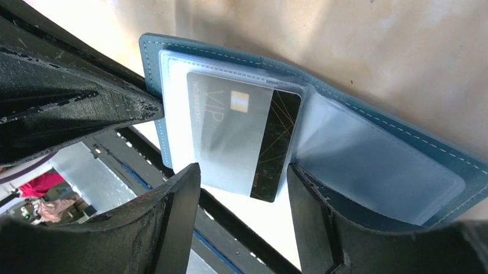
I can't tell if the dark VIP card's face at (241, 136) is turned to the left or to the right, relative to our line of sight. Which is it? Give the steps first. Normal (right, down, forward): (-0.32, 0.63, -0.71)
Result: To the left
